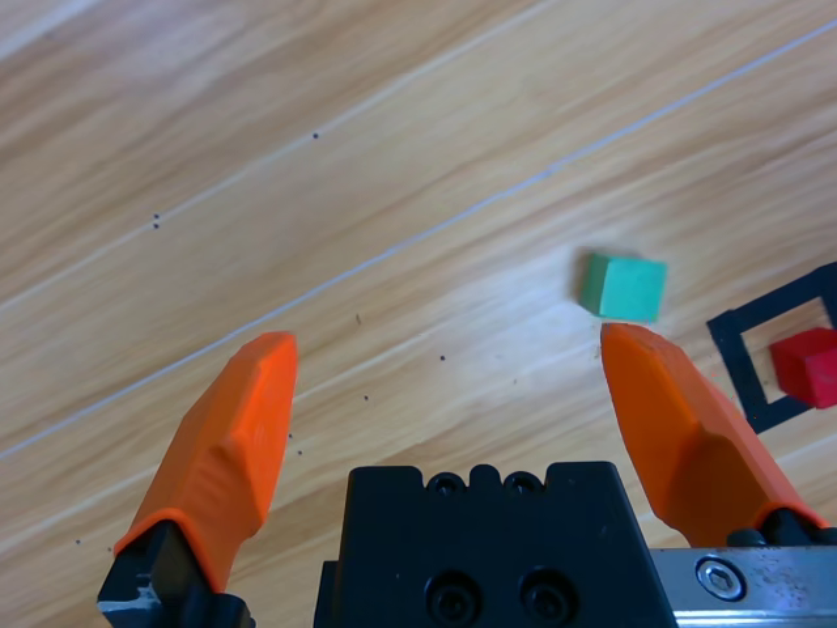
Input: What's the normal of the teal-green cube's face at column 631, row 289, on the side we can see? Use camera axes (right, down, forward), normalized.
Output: x=-0.01, y=0.17, z=-0.99
